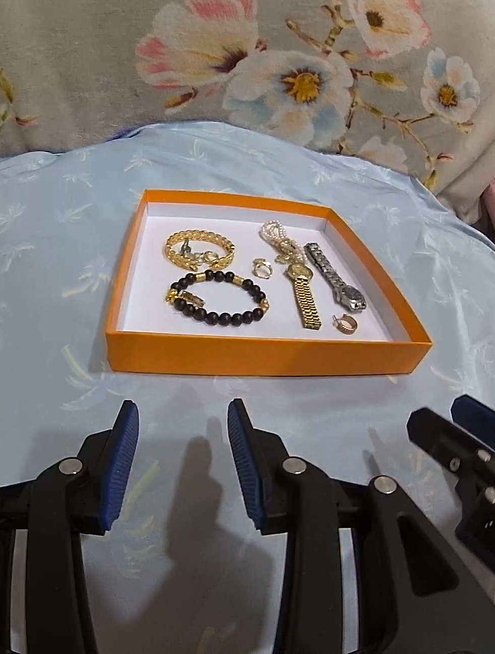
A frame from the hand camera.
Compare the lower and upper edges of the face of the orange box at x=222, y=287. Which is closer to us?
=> lower
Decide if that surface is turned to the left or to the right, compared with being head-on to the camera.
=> right
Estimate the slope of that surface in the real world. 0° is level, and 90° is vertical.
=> 1 degree
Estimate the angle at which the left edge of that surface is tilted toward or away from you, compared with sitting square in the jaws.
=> 2 degrees toward
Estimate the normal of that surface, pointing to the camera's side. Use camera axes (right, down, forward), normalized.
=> x=0.20, y=-0.70, z=-0.69
